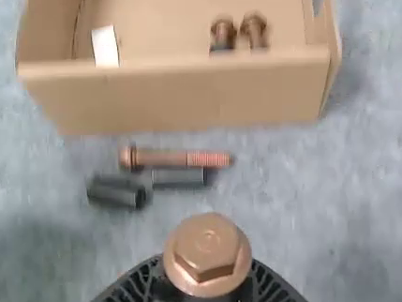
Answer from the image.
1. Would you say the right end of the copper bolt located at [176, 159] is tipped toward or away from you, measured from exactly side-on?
Toward
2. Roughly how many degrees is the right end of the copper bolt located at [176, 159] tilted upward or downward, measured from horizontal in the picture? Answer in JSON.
{"direction": "down", "degrees": 2}
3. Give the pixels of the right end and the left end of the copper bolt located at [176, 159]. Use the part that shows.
[231, 161] and [119, 156]
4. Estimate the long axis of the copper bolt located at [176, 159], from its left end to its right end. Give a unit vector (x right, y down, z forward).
x=1.00, y=0.04, z=-0.08
